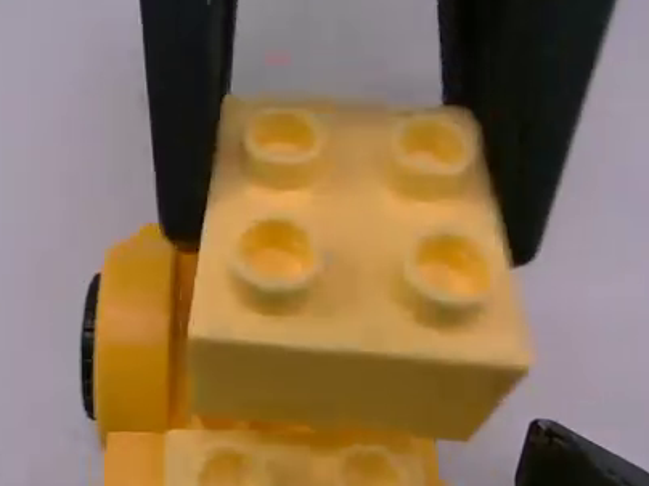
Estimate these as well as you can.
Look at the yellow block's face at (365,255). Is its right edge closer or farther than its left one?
Farther.
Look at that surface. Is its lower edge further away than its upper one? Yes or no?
No.
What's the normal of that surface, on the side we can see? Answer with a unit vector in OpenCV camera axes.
x=0.14, y=-0.54, z=-0.83
